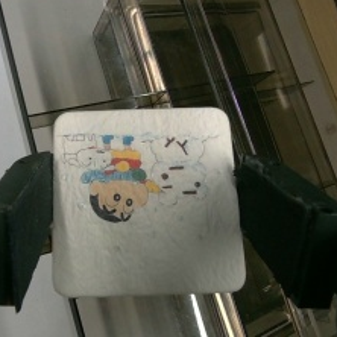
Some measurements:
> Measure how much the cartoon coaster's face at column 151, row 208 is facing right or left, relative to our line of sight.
5° right.
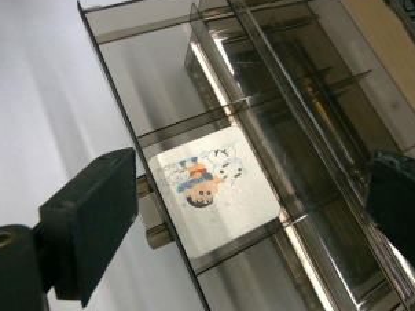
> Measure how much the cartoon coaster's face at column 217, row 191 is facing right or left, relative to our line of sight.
9° right.
